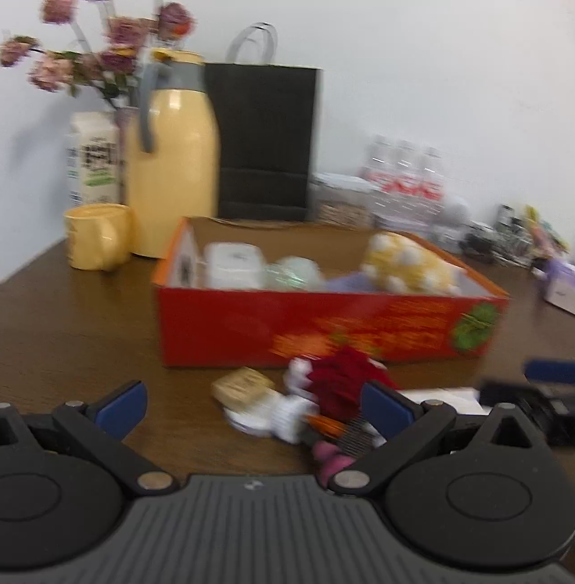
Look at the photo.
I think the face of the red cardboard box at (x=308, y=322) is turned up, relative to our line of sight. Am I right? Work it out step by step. Normal (right, down, forward): x=0.18, y=0.48, z=-0.86
Result: Nope.
